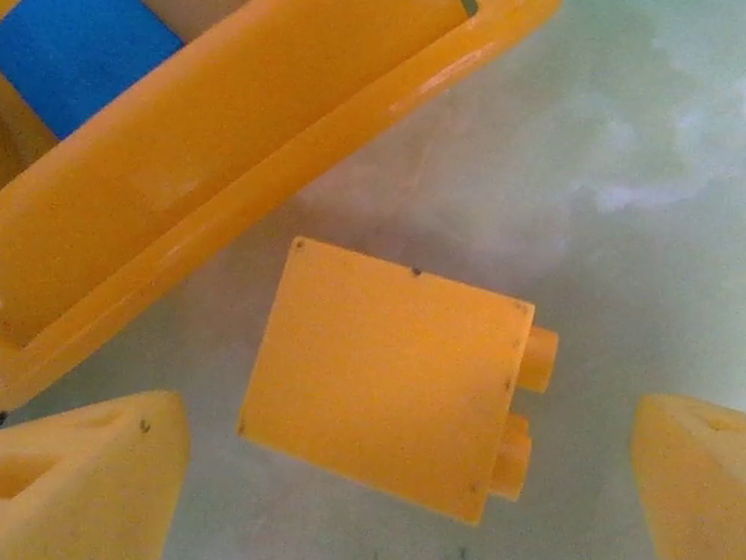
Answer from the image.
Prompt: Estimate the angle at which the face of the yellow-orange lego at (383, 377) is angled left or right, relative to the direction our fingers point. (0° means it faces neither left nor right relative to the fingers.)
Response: left by 13°

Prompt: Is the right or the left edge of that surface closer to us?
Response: right

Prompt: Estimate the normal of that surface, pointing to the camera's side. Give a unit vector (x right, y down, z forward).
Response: x=-0.23, y=-0.05, z=-0.97

